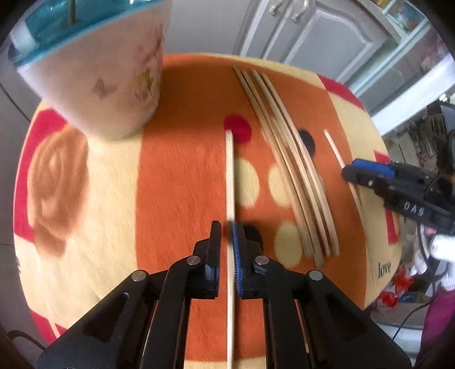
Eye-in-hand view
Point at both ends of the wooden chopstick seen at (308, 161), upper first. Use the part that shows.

(261, 73) and (337, 255)

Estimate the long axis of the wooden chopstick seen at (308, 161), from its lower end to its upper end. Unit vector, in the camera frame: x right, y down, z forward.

[-0.30, -0.93, 0.20]

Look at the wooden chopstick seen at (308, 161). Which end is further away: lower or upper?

The upper end

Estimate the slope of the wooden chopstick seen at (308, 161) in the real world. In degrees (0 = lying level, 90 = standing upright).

0 degrees

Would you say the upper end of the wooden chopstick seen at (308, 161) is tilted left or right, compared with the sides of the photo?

Left

